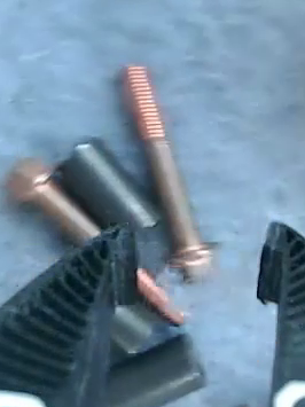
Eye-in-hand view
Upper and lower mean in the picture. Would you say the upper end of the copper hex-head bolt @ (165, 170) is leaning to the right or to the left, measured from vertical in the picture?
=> To the left
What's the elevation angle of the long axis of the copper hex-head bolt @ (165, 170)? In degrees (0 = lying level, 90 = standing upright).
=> 1°
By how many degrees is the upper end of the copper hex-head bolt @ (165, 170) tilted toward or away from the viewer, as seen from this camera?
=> 1° toward the viewer
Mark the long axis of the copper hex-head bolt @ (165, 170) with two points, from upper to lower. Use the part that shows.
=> (131, 65) and (200, 278)
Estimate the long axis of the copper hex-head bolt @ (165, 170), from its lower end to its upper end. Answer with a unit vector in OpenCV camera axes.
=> [-0.31, -0.95, -0.07]
